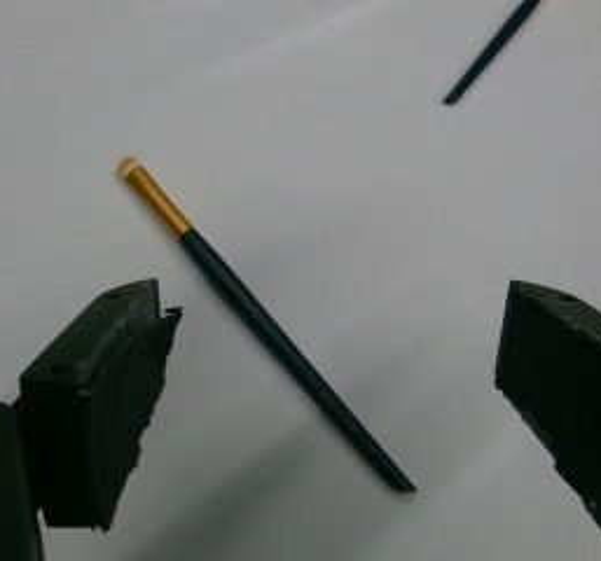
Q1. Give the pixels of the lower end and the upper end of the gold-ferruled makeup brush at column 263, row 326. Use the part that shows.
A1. column 409, row 495 and column 123, row 161

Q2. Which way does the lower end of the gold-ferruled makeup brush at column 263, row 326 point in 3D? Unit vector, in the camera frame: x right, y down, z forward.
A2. (0.64, 0.70, -0.32)

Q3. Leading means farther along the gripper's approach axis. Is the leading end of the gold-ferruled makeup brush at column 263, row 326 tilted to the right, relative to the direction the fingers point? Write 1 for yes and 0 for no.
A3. 0

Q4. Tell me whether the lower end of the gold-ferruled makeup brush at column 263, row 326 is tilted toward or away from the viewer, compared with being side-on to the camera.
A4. toward

